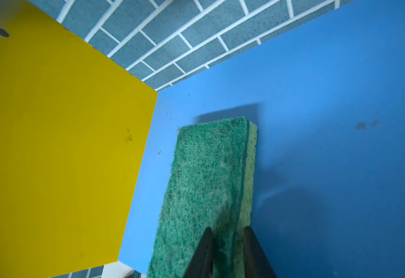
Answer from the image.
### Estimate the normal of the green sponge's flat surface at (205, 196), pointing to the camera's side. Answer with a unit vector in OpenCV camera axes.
(-0.63, -0.36, -0.69)

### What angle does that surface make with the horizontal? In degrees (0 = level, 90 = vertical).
1 deg

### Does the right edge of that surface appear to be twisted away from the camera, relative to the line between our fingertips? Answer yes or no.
no

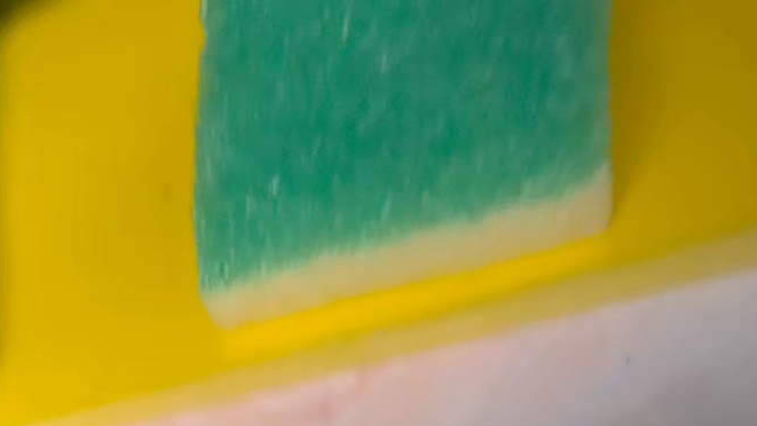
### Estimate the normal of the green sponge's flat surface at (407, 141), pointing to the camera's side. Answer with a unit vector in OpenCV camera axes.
(-0.13, -0.56, -0.82)

